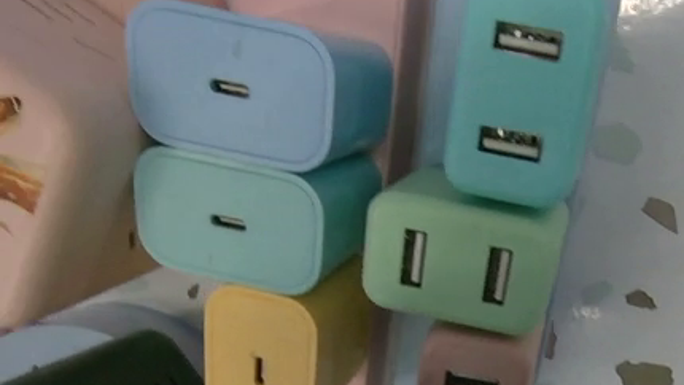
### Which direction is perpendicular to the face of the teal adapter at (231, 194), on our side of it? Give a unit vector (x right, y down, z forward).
(-0.35, 0.17, -0.92)

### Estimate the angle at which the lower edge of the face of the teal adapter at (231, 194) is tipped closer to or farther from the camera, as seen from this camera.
12° farther

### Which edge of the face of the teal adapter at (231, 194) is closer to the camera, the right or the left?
right

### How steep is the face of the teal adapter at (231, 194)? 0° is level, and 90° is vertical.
1°

